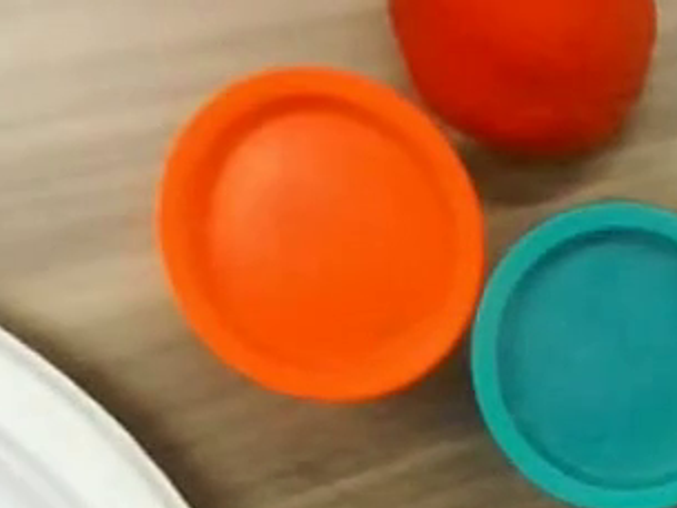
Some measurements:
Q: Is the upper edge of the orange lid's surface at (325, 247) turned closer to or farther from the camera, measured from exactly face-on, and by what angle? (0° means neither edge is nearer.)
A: Farther from the camera by 3°.
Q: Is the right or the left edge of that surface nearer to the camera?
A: The right edge.
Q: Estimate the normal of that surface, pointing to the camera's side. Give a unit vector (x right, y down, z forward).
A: x=-0.18, y=-0.05, z=-0.98
